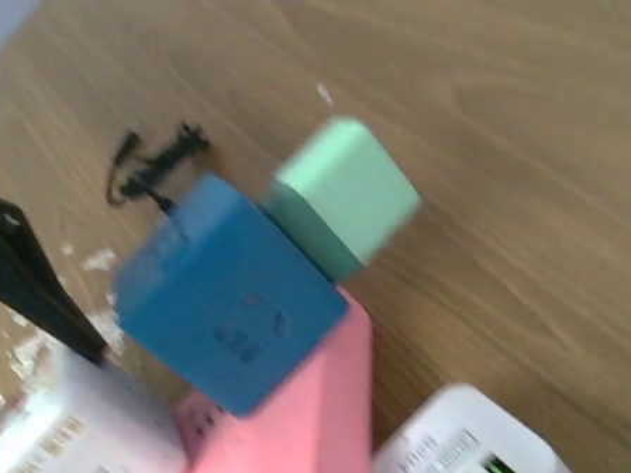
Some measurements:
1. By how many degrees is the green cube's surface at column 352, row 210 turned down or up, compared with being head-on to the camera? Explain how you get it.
Normal (right, down, forward): [0.37, 0.14, -0.92]
Result: 6 degrees down.
